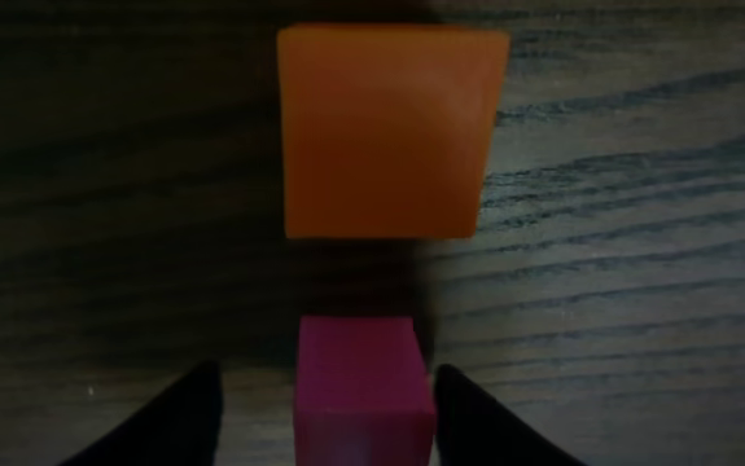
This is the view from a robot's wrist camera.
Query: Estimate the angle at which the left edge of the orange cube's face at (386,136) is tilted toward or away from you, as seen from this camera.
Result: 6° toward
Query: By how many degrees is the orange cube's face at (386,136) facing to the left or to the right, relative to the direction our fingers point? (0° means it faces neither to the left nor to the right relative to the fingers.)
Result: 2° right
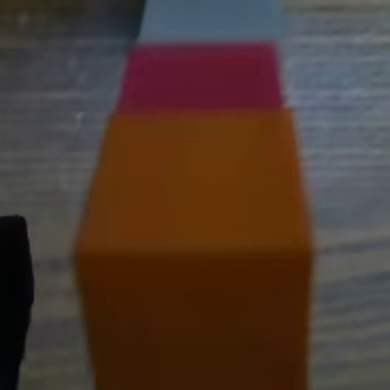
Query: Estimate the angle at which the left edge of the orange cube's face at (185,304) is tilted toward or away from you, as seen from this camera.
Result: 2° away
